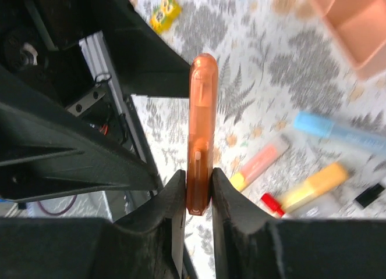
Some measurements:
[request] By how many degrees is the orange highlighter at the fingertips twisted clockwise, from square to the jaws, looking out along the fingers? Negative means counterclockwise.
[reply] 4
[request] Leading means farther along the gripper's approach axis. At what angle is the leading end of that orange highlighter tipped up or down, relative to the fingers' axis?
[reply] 59 degrees up.
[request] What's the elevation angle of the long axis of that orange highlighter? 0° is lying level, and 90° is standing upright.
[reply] 23 degrees.
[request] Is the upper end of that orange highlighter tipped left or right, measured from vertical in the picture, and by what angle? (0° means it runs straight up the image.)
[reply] 3 degrees right.
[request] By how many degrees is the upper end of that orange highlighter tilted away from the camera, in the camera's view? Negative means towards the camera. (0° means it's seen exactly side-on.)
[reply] -19
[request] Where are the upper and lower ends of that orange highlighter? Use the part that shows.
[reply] x=205, y=53 and x=196, y=215
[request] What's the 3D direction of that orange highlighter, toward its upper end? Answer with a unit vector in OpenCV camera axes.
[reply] (0.04, -0.95, -0.31)
